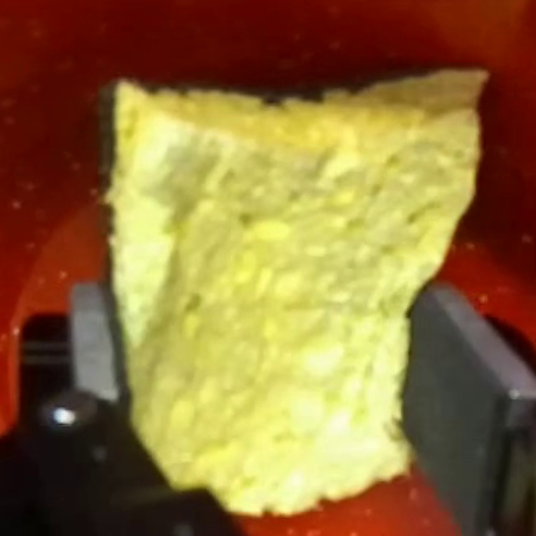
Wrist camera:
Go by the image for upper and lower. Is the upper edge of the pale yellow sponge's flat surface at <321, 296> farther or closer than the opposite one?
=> closer
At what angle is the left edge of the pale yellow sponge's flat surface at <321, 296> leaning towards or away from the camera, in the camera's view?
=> 23 deg towards
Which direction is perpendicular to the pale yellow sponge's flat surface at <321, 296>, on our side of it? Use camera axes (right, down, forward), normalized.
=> (0.32, 0.32, -0.89)
